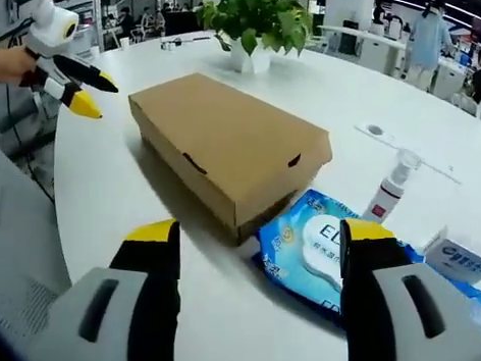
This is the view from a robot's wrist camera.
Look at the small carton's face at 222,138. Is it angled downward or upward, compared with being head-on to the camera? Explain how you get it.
Normal (right, down, forward): (-0.02, -0.67, -0.74)
Result: Upward.
